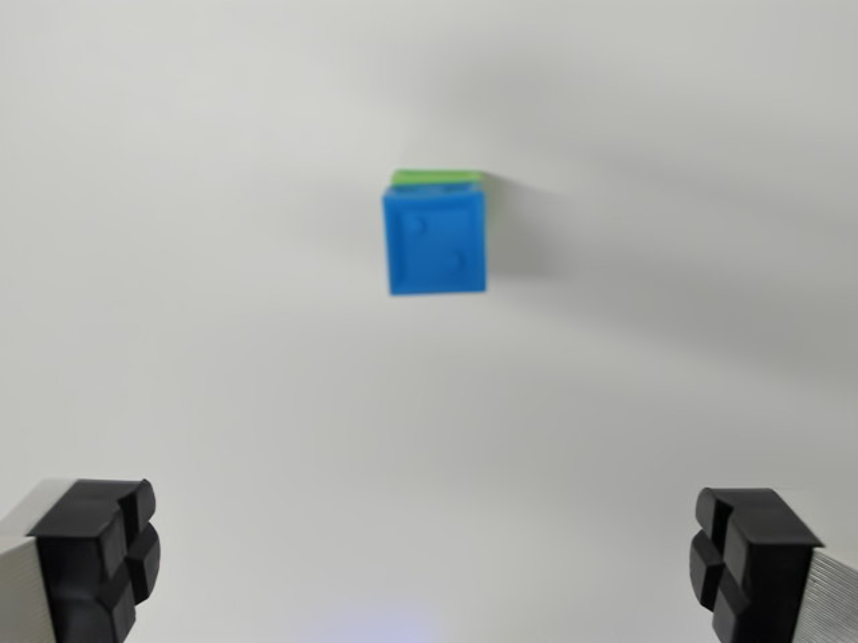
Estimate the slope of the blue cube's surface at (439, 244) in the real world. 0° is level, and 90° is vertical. 4°
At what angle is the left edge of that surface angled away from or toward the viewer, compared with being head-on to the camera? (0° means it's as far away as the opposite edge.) 2° toward
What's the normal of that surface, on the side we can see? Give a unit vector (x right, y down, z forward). x=0.02, y=0.22, z=-0.97
